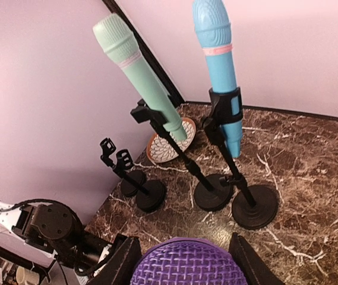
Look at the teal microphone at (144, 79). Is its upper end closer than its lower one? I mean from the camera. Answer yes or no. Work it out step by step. Ends: upper (102, 19); lower (186, 138)
Axis, lower to upper (right, down, forward): x=-0.48, y=-0.60, z=-0.64
Result: yes
